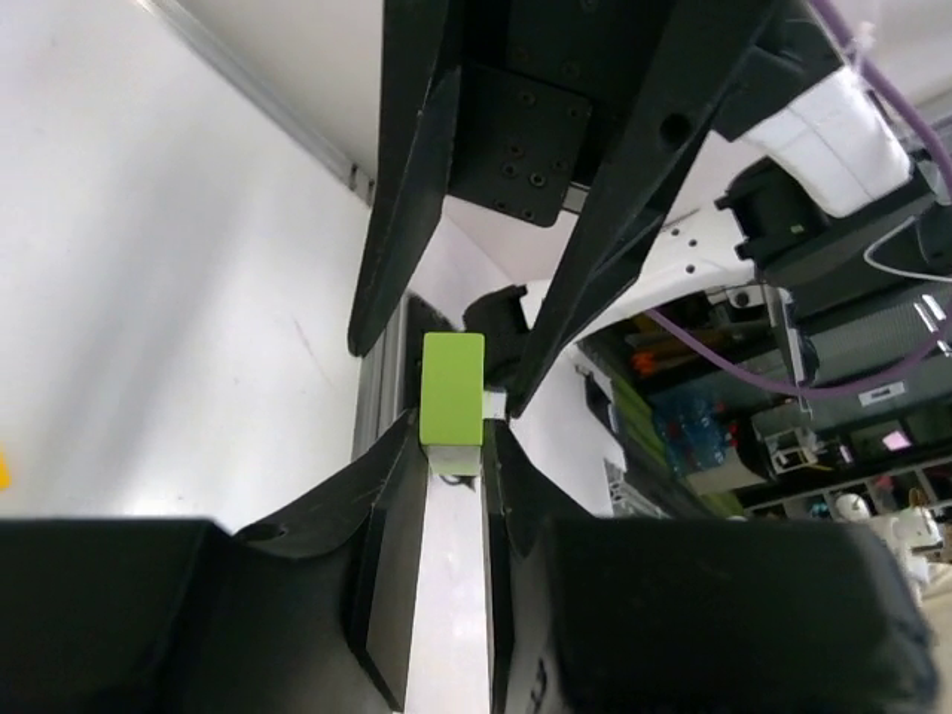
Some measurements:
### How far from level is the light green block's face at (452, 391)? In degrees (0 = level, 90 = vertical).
57°

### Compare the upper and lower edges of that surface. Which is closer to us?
the lower edge

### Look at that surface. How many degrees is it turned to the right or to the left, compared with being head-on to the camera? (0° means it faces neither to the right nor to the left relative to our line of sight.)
3° to the left

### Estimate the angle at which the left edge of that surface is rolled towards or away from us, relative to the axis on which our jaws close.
0°

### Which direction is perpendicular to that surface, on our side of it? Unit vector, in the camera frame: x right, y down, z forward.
(-0.01, -0.29, -0.96)

